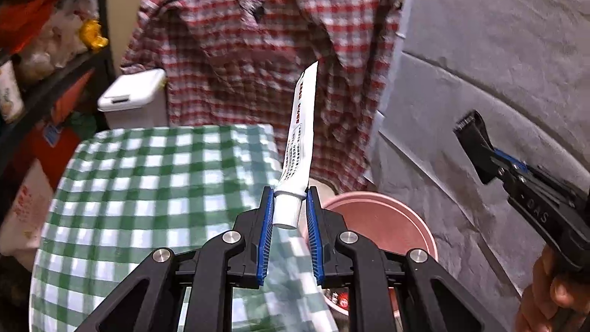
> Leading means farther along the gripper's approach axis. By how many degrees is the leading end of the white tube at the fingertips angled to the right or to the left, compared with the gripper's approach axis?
right by 9 deg
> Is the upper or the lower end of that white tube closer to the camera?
lower
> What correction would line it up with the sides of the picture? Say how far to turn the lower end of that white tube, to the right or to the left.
turn it right by 9 deg
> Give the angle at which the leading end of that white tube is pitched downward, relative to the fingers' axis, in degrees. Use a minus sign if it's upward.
-32
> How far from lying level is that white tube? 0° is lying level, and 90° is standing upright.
12 deg
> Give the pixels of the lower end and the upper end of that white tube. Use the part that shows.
(286, 228) and (311, 61)
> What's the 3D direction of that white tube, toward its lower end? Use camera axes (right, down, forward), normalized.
[-0.13, 0.81, -0.57]
